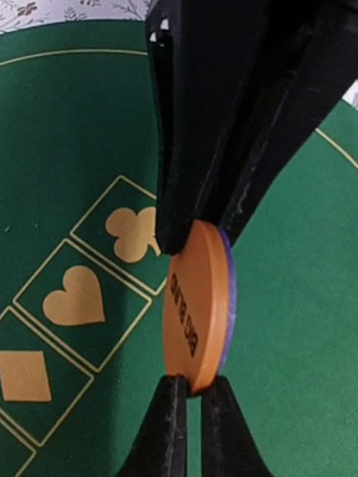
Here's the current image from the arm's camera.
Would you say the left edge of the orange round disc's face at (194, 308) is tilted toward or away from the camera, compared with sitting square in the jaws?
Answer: away from the camera
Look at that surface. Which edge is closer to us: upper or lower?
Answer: the lower edge
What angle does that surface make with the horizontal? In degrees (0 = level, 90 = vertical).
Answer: 71°
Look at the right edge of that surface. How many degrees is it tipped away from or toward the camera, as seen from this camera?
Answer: 70° toward the camera
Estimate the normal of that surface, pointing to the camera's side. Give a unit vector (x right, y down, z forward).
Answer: [-0.95, -0.17, -0.28]
